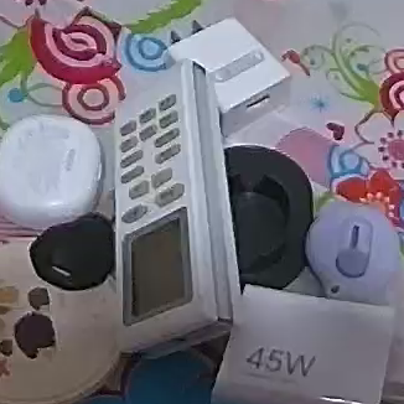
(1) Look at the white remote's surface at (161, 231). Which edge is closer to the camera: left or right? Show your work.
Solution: Normal (right, down, forward): x=-0.67, y=-0.32, z=-0.67
Result: the right edge
